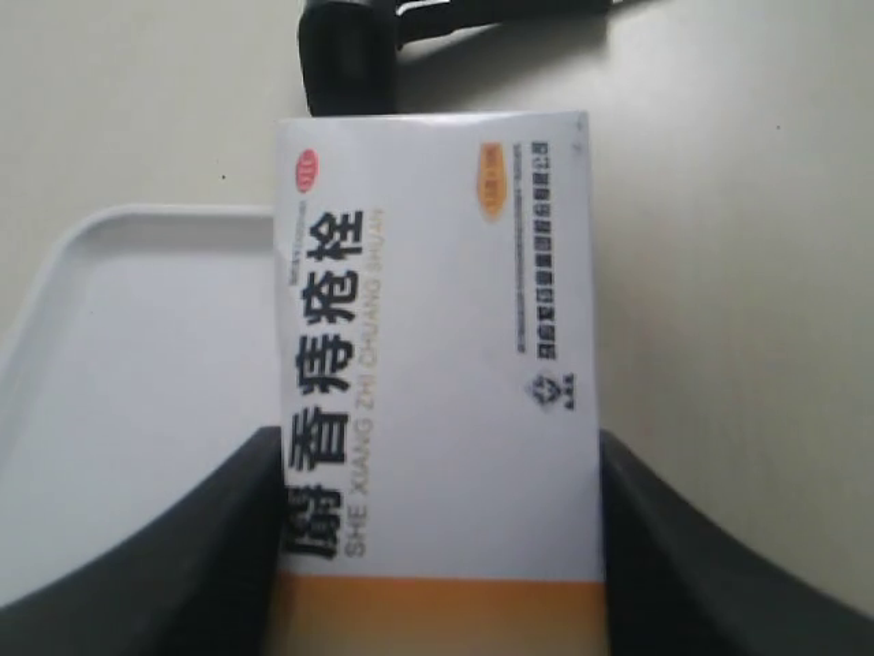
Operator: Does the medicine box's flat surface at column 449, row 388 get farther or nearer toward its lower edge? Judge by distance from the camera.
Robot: nearer
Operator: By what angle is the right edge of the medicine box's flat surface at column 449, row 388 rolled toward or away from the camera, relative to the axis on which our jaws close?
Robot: 6 degrees toward the camera
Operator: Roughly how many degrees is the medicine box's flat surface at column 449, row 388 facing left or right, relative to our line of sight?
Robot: 5 degrees left
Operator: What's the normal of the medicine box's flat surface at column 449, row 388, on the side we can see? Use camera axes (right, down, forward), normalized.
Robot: x=-0.11, y=-0.24, z=-0.96
